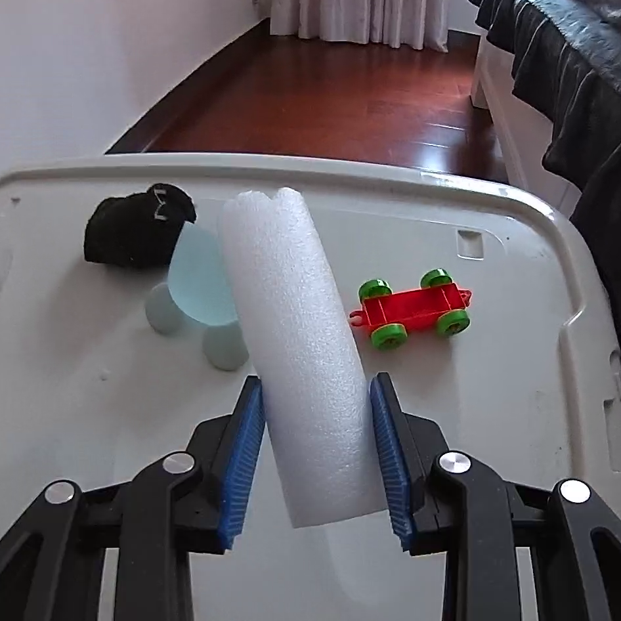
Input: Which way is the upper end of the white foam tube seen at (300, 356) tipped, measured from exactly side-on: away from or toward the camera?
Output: away
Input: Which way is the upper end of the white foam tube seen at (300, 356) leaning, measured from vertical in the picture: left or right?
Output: left
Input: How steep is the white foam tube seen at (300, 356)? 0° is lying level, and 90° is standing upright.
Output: 13°
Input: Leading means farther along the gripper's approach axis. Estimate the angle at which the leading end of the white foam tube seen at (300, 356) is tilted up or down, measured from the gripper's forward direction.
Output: 50° up
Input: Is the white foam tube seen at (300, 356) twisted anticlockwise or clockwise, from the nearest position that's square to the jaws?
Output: anticlockwise
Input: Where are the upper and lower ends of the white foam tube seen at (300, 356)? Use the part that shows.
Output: (261, 188) and (343, 522)
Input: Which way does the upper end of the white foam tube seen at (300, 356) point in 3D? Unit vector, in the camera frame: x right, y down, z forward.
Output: [-0.23, -0.90, 0.37]
